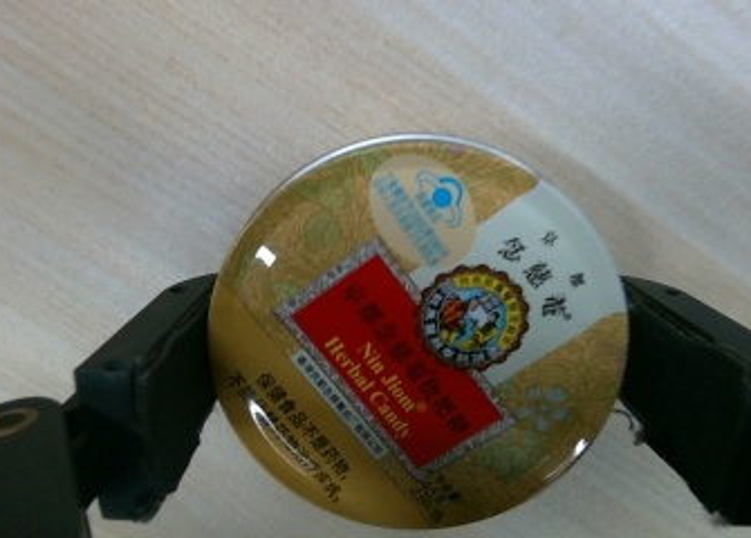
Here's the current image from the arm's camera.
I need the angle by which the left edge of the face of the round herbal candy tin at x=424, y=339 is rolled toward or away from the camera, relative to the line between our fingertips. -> Away from the camera by 2°.
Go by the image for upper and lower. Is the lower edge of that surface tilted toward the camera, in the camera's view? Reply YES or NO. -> NO
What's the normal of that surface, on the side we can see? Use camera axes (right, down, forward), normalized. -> [-0.03, 0.23, -0.97]
